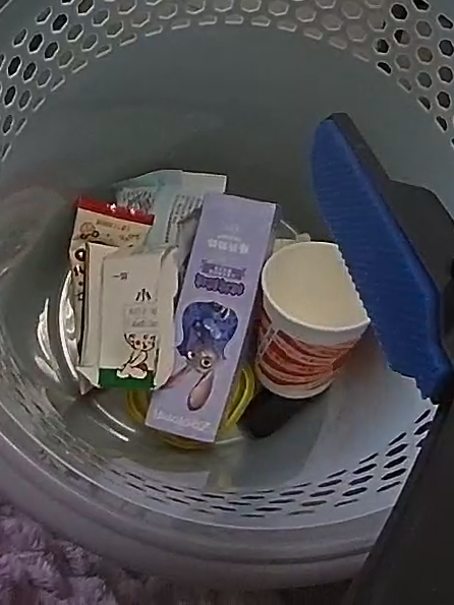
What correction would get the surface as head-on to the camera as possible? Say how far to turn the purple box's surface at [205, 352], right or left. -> Turn it right by 12 degrees
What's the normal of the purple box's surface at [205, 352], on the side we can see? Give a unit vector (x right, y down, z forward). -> [-0.17, 0.03, -0.98]
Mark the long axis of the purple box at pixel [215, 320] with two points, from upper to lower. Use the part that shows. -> [239, 197] and [185, 441]
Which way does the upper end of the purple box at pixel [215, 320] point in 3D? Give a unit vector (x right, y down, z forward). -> [0.18, -0.98, -0.04]
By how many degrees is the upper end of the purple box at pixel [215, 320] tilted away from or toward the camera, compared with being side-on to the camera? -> Toward by 4 degrees
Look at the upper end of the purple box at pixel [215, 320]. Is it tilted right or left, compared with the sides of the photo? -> Right
